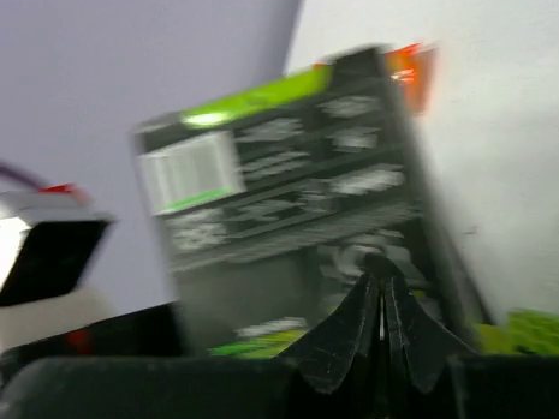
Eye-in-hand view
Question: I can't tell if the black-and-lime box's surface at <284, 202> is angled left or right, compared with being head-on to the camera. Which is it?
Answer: Left

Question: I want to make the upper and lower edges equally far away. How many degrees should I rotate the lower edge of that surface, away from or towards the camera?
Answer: Turn it away from the camera by 3 degrees

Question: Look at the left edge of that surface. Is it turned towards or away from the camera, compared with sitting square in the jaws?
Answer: Away

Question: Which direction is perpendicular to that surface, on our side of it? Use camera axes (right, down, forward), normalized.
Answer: [-0.38, -0.03, -0.92]

